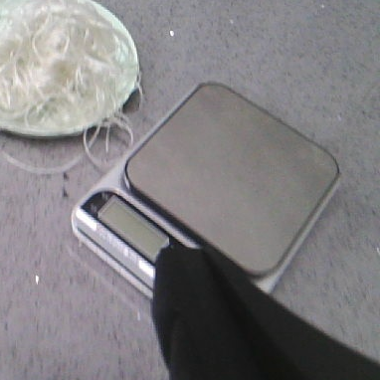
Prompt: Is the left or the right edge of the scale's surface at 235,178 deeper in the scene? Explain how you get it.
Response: Normal (right, down, forward): (0.31, -0.44, -0.84)
Result: The right edge

